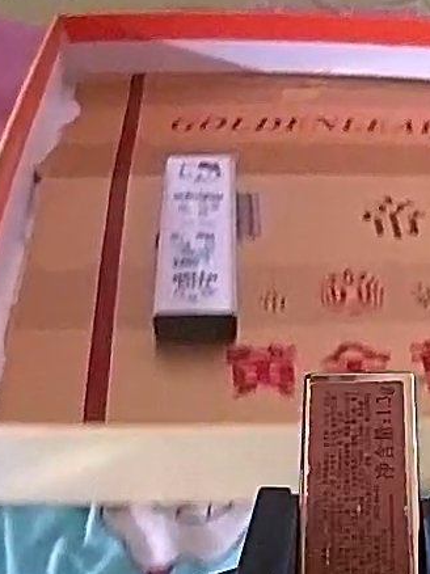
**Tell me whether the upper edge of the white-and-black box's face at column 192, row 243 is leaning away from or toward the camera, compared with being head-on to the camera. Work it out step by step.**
Normal (right, down, forward): [-0.01, -0.70, -0.71]
Result: Away from the camera

